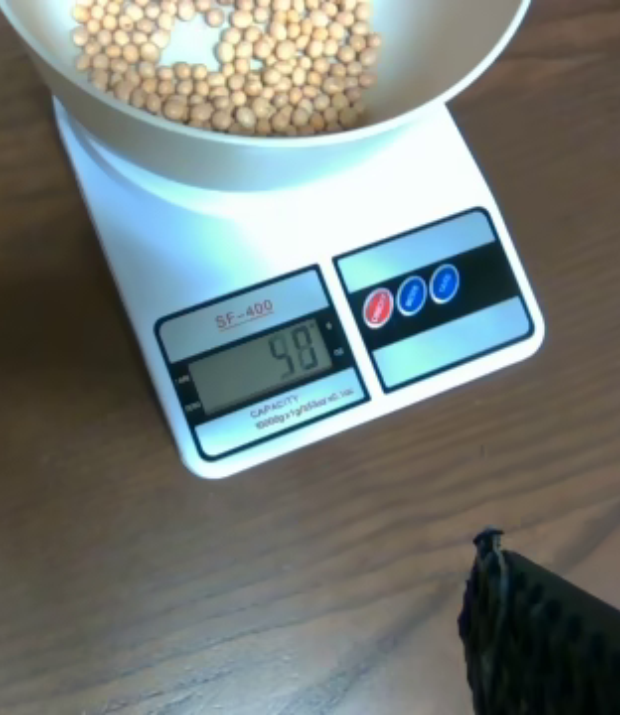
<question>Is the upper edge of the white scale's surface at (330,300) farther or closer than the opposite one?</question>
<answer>farther</answer>
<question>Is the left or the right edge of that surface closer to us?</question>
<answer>left</answer>
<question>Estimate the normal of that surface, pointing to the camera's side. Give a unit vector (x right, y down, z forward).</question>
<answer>[0.28, -0.14, -0.95]</answer>
